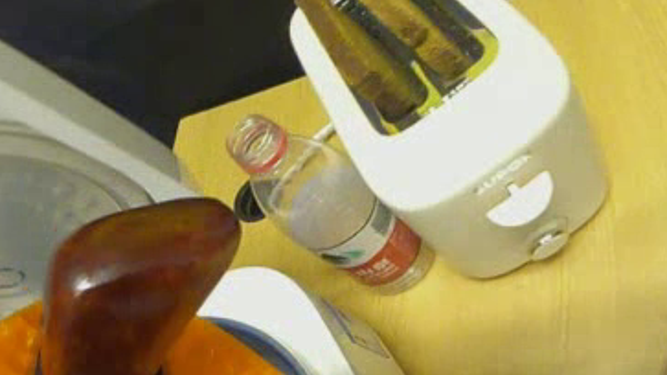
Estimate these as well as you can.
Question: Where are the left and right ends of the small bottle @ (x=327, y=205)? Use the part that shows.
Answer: (x=237, y=126) and (x=416, y=283)

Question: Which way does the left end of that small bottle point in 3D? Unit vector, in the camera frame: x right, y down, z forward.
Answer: [-0.51, -0.52, -0.69]

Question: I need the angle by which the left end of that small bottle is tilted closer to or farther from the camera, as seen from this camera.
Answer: 47 degrees closer

